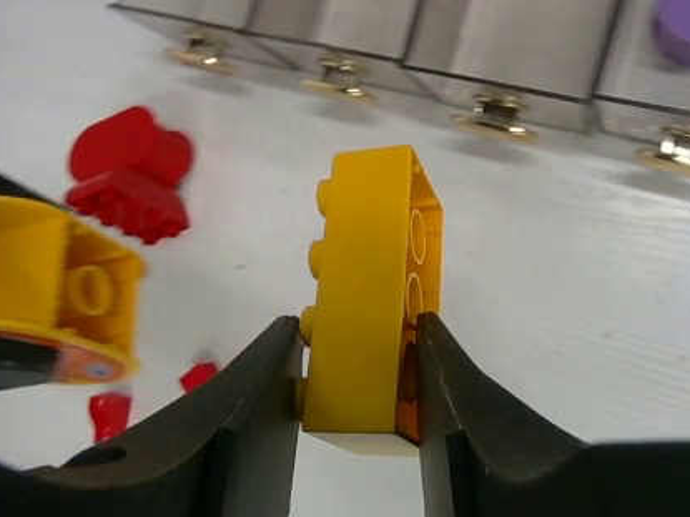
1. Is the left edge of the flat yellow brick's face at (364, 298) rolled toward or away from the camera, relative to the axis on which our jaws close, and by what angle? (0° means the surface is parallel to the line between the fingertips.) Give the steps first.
Normal (right, down, forward): x=-0.32, y=-0.41, z=-0.86
Line between the fingertips: x=1.00, y=-0.01, z=-0.06
Result: 15° away
